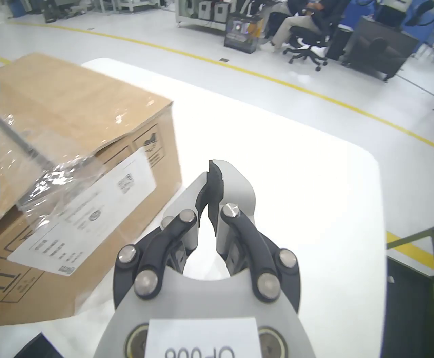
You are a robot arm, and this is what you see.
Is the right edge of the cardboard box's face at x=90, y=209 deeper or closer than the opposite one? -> Deeper.
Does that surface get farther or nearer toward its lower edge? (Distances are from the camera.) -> Farther.
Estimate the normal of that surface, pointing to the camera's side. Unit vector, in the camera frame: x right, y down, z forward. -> (0.86, 0.45, -0.24)
